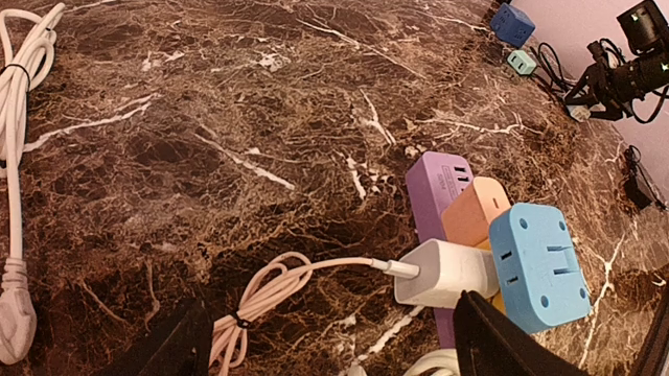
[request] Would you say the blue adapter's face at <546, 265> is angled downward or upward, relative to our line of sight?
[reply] Up
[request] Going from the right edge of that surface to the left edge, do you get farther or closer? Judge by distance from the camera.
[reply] Closer
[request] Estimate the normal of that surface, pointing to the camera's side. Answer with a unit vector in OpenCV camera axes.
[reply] [0.37, -0.48, -0.80]
